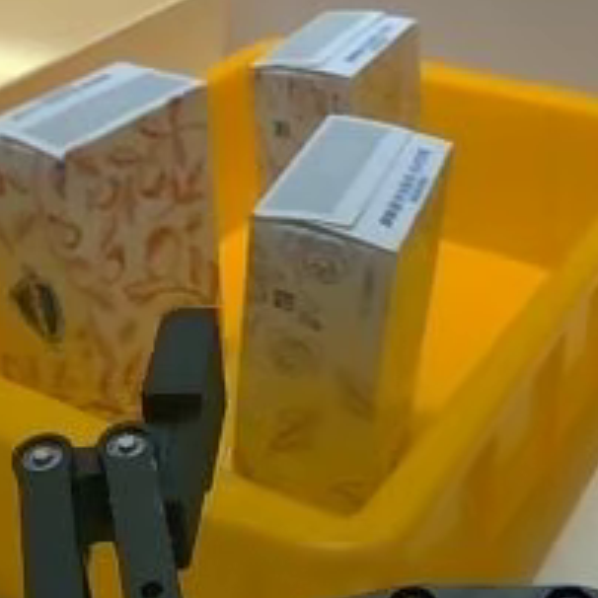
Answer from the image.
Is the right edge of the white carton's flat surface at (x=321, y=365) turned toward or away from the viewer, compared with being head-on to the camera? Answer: Toward.
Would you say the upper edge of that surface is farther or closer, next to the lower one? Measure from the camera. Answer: Closer.
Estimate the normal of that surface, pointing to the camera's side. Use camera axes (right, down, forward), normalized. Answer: (-0.36, 0.51, -0.78)
